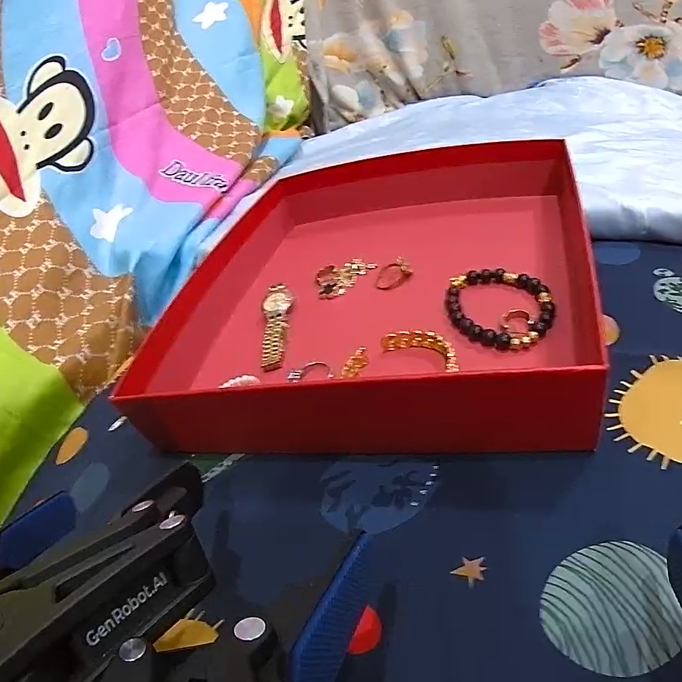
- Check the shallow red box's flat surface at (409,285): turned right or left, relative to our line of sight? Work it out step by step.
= Normal (right, down, forward): [-0.34, -0.72, -0.60]
Result: left
